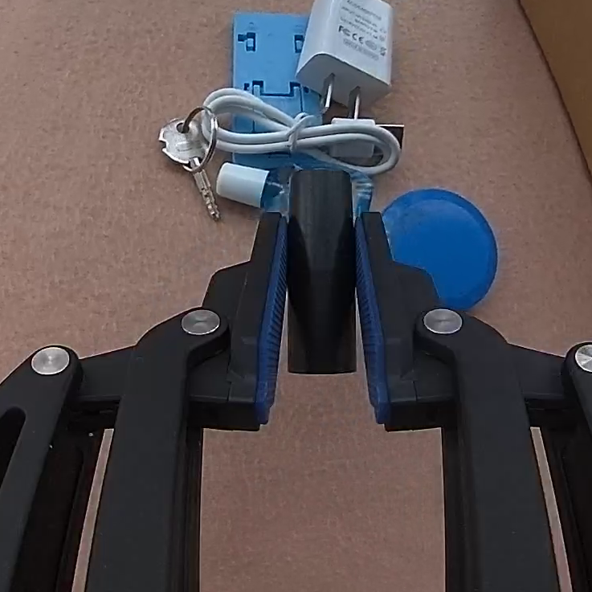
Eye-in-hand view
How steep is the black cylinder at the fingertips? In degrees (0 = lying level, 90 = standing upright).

9 degrees.

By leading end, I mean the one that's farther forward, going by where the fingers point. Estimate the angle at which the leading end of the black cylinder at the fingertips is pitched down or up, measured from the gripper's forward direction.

51 degrees up.

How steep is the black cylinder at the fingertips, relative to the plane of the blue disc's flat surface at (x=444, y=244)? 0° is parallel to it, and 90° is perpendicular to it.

9 degrees.

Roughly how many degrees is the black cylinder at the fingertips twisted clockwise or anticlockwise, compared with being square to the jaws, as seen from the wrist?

2 degrees anticlockwise.

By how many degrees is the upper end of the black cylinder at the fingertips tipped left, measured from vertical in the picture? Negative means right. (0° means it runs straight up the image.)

1

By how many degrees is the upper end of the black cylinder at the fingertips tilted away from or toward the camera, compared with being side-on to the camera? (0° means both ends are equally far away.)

4 degrees away from the camera.

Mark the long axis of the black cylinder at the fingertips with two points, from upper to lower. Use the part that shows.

(x=318, y=169) and (x=323, y=373)

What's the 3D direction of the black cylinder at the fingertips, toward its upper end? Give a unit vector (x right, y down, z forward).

(-0.01, -1.00, 0.02)

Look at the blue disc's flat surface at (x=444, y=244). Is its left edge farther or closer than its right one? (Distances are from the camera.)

Closer.

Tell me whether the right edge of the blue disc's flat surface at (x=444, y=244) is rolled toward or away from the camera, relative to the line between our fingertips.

Away from the camera.

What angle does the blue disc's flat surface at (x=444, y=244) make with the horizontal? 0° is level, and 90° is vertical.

1 degree.

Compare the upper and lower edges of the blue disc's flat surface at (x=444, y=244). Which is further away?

The upper edge.

